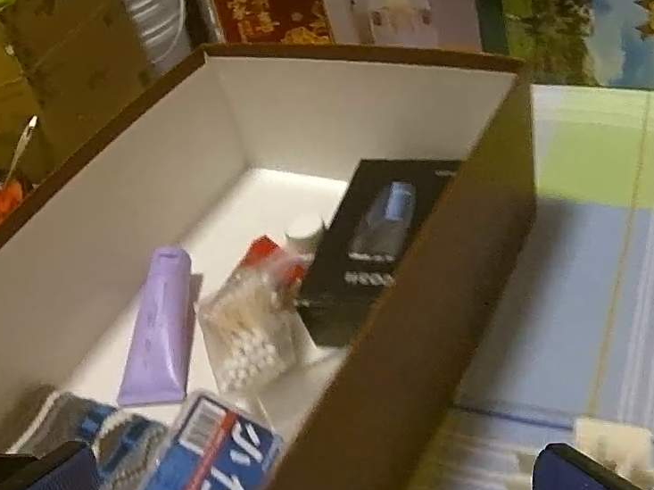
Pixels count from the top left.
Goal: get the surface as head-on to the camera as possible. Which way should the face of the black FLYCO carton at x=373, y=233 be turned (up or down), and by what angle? turn it down by 49°
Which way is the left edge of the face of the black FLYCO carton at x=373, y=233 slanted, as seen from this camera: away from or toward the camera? away
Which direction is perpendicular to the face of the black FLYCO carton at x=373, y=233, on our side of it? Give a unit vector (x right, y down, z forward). x=-0.26, y=-0.73, z=-0.64
